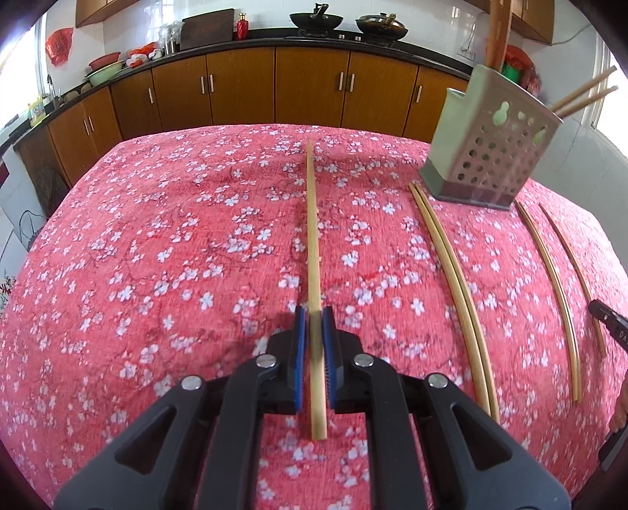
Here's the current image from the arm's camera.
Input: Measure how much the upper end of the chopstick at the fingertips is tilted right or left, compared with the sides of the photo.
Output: left by 2 deg
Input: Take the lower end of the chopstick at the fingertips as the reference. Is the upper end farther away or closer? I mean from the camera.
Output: farther away
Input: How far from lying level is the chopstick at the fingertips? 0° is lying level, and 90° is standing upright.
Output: 0 deg
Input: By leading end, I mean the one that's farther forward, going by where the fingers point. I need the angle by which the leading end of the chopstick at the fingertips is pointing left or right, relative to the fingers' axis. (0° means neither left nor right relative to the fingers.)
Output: left by 1 deg
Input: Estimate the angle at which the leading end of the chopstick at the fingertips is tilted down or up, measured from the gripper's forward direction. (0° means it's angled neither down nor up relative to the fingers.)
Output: up by 36 deg
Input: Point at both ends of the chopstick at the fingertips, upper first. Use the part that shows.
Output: (309, 139) and (319, 439)
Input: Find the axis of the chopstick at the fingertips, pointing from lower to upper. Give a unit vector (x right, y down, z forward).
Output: (-0.03, -0.78, 0.62)
